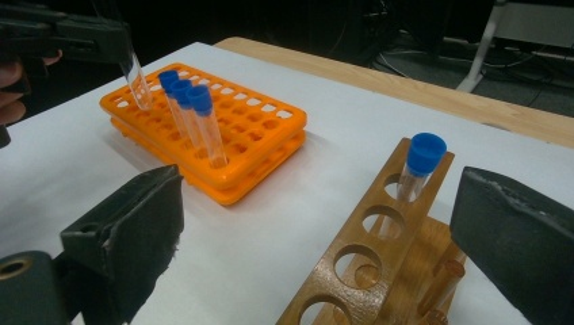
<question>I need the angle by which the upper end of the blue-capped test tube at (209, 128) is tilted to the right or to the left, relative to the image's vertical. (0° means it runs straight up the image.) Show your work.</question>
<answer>Ends: upper (197, 86); lower (220, 167)
Result: 15 degrees left</answer>
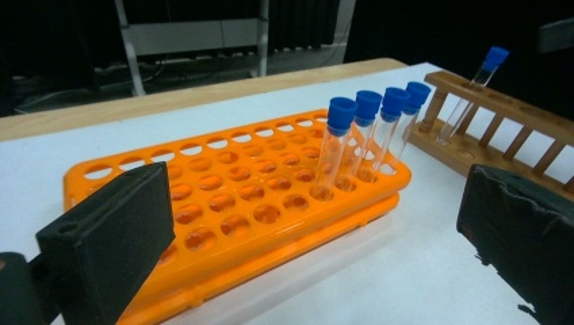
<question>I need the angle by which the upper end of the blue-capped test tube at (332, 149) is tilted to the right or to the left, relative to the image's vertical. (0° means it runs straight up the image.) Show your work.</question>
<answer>Ends: upper (344, 98); lower (319, 200)
Result: 14 degrees right</answer>
